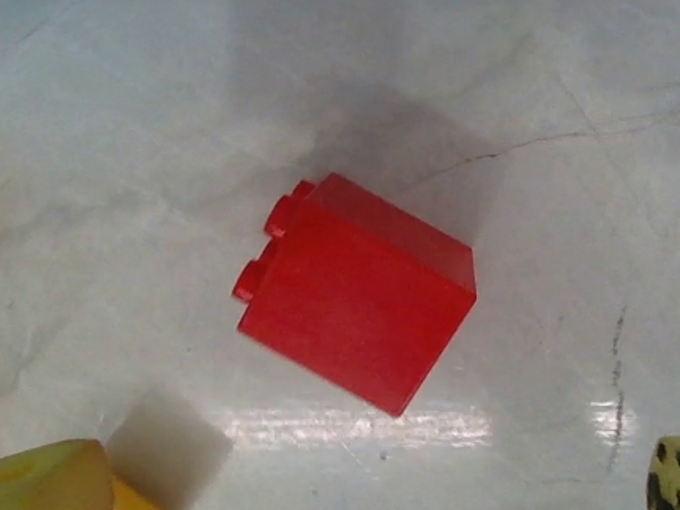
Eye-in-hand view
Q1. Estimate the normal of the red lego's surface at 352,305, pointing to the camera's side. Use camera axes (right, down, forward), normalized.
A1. [-0.14, 0.28, -0.95]

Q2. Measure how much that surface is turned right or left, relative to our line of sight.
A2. left by 7 degrees

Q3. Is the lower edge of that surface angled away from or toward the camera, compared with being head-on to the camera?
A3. away

